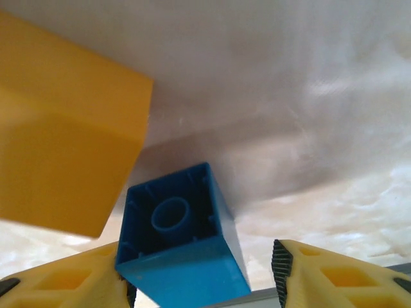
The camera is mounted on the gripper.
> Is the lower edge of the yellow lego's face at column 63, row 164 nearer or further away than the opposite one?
Further away.
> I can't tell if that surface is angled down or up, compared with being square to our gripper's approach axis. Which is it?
Down.
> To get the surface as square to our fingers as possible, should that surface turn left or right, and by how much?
Turn it left by 7°.
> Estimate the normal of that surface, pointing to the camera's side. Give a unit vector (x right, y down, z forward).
(0.13, 0.57, -0.81)
